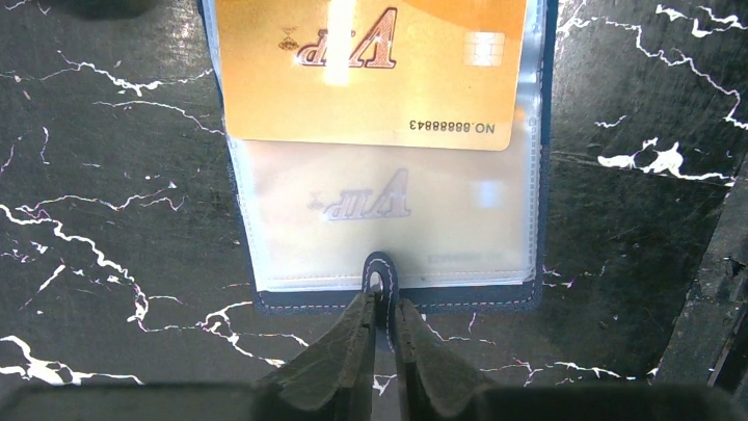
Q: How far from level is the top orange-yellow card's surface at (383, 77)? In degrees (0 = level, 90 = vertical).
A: 3°.
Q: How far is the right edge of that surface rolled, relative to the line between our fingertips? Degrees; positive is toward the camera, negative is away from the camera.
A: 4
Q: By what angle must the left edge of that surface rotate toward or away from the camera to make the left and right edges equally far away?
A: Turn it toward the camera by 5°.
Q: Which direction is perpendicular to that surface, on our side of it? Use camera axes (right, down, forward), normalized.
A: [-0.10, 0.32, -0.94]
